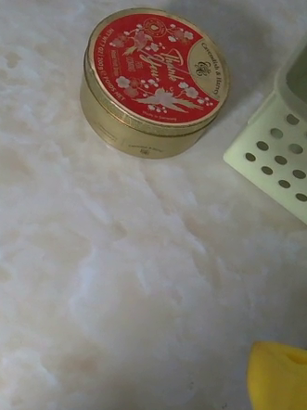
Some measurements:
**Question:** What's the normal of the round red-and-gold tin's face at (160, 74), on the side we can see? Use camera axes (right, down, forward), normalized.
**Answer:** (0.31, -0.37, -0.88)

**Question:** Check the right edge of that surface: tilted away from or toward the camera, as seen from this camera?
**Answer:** Away

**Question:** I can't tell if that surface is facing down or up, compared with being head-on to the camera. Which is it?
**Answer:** Up

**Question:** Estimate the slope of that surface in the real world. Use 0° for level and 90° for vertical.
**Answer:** 1 degree

